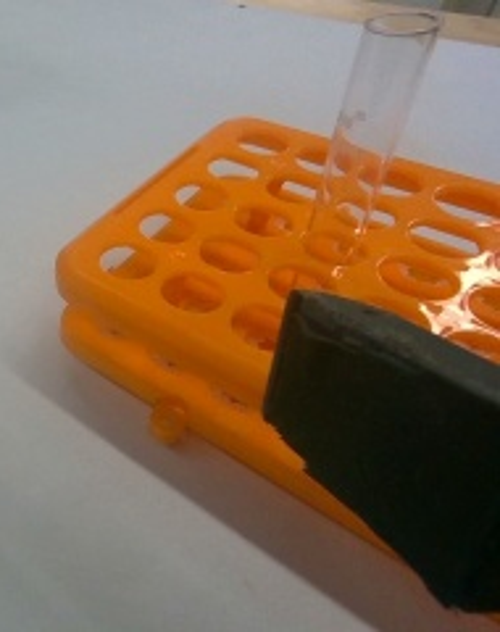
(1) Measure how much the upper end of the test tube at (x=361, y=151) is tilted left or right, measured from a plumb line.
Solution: left by 6°
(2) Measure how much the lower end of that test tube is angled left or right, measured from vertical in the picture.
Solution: left by 19°
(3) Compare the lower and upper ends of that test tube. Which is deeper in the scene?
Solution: lower
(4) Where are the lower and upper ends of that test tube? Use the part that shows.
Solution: (x=321, y=269) and (x=408, y=12)
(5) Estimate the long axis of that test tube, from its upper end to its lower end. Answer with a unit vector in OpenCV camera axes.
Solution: [-0.14, 0.68, 0.72]
